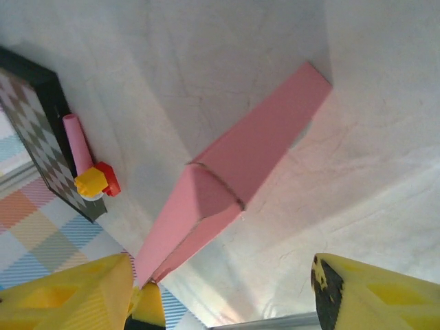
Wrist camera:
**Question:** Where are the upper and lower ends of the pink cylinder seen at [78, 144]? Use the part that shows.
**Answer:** [68, 114] and [87, 173]

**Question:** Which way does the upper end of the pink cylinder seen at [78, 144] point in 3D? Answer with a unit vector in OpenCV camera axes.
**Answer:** [0.02, -0.83, -0.56]

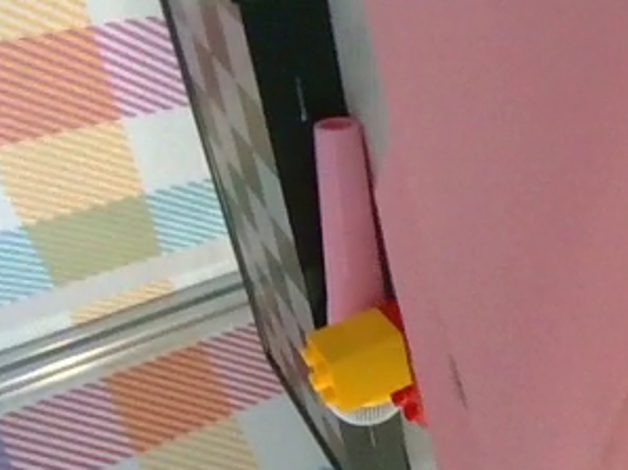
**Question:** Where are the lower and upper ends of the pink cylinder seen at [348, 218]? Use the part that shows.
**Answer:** [359, 318] and [338, 117]

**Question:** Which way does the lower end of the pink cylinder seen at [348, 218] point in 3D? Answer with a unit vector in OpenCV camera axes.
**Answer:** [0.10, 0.90, 0.42]

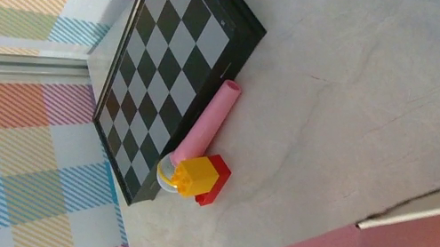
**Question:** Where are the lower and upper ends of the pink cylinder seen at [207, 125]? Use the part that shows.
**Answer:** [177, 167] and [236, 83]

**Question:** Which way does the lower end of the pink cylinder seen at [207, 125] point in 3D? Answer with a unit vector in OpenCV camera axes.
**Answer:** [-0.51, 0.72, 0.46]

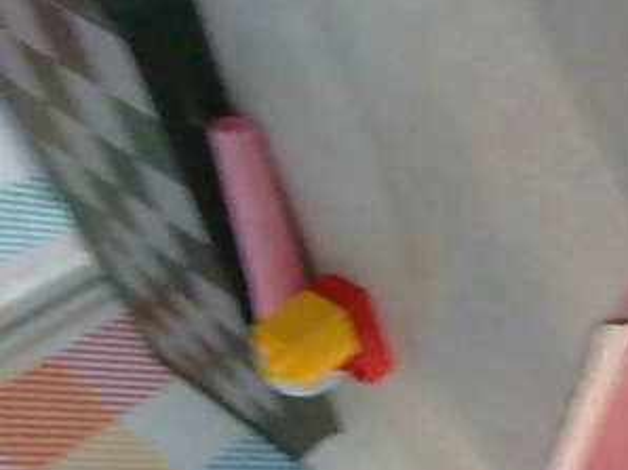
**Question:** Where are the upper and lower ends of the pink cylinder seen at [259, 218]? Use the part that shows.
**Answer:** [232, 116] and [284, 314]

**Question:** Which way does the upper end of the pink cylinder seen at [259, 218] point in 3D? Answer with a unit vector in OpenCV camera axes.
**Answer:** [-0.15, -0.87, -0.48]

